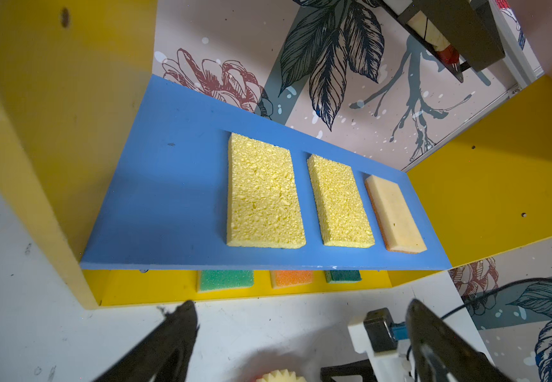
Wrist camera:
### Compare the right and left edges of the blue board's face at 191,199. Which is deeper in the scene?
The right edge

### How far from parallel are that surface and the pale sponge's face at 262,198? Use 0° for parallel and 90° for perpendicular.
1 deg

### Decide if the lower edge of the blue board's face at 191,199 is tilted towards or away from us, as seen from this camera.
Towards us

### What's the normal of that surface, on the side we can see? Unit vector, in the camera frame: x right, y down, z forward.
x=0.44, y=-0.52, z=-0.73

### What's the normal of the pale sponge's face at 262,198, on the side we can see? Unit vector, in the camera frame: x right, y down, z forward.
x=0.45, y=-0.52, z=-0.73

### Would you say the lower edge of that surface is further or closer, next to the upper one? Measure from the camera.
Closer

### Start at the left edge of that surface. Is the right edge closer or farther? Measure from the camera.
Farther

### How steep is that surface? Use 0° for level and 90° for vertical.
1 deg

